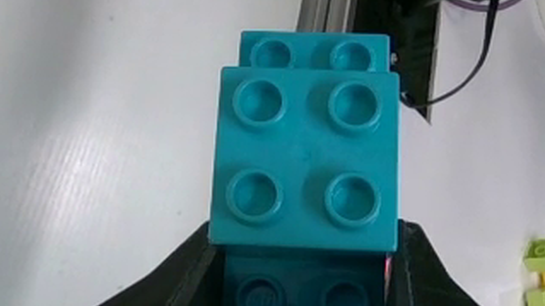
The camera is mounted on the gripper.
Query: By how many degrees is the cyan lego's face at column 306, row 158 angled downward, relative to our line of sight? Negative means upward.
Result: -11
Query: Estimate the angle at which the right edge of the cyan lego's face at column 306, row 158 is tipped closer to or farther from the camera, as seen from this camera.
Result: Closer to the camera by 2°
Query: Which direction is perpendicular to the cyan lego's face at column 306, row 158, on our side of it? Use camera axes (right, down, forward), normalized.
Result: (-0.08, -0.20, -0.98)
